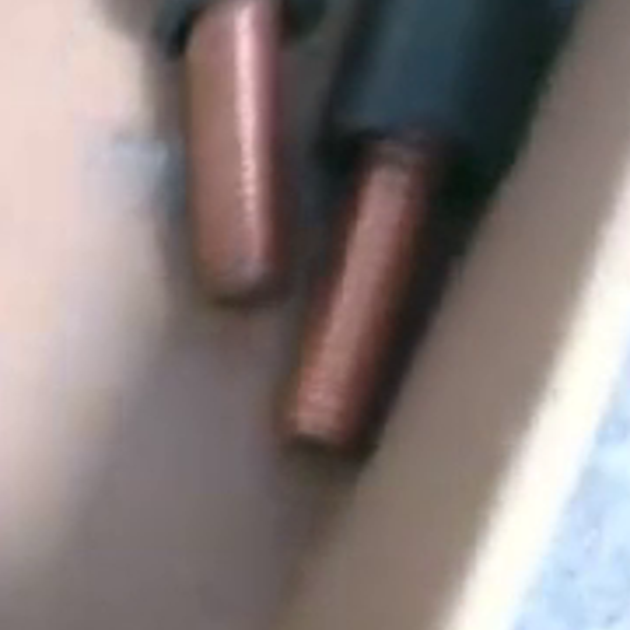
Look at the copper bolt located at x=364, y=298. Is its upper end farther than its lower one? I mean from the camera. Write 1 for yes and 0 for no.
1
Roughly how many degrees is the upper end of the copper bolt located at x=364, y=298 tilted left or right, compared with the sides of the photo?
16° right
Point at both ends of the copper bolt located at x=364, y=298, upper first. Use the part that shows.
x=409, y=142 and x=321, y=448
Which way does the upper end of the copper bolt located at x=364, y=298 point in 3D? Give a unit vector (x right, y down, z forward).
(0.25, -0.96, 0.15)
